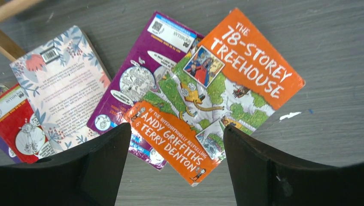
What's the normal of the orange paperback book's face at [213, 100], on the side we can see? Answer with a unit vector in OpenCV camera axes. (0.04, 0.06, -1.00)
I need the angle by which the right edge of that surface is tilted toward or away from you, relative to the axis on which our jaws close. Away by 1°
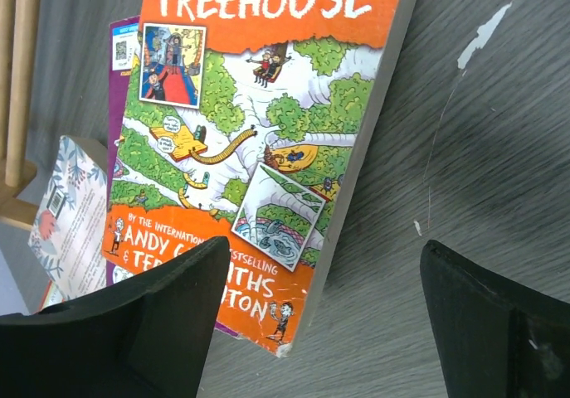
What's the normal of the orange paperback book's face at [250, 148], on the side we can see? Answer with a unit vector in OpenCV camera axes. (-0.47, 0.11, -0.88)
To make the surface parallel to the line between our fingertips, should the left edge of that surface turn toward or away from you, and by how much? Turn it toward me by 21°
